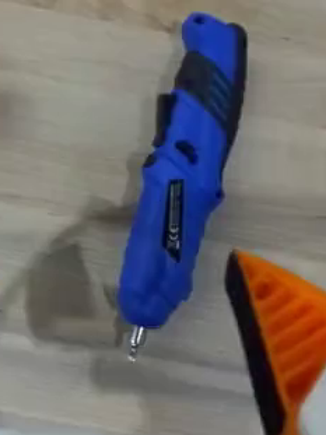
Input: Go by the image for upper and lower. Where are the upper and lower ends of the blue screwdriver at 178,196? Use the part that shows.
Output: 230,19 and 130,359
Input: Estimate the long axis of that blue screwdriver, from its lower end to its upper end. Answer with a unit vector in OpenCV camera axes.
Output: [0.28, -0.95, 0.10]
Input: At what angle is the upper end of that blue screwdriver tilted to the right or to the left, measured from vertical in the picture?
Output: 16° to the right
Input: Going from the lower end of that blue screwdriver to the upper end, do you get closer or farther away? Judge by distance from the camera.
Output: farther away
